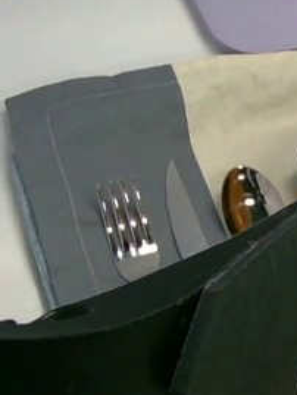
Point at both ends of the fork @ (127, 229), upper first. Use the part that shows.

(111, 180) and (143, 277)

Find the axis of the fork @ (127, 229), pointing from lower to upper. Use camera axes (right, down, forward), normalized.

x=-0.28, y=-0.85, z=0.44

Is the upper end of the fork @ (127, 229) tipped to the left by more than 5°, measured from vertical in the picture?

yes

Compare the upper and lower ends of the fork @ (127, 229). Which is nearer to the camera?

lower

